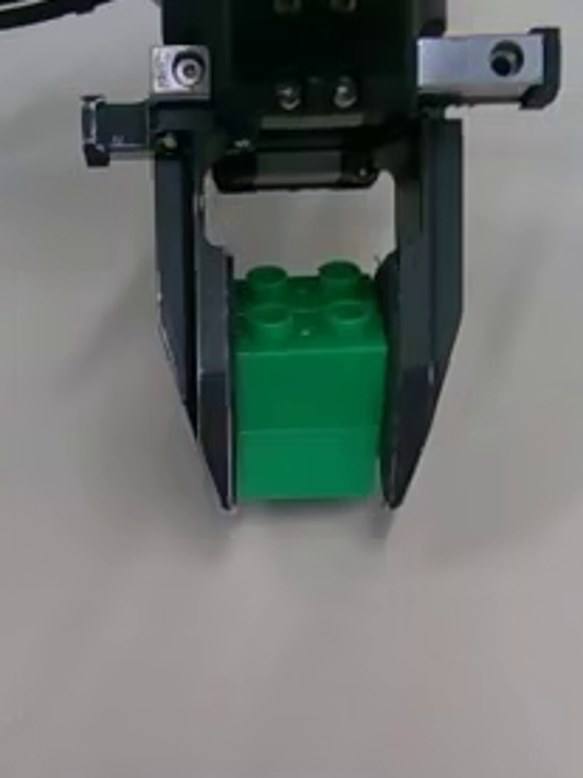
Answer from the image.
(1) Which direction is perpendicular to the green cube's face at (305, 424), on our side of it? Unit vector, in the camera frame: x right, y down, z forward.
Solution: [0.03, 0.43, -0.90]
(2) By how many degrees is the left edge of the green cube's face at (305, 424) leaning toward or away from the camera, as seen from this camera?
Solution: toward the camera by 3 degrees
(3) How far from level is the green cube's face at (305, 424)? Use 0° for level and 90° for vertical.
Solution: 78 degrees
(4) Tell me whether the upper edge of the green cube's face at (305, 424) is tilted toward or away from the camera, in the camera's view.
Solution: toward the camera
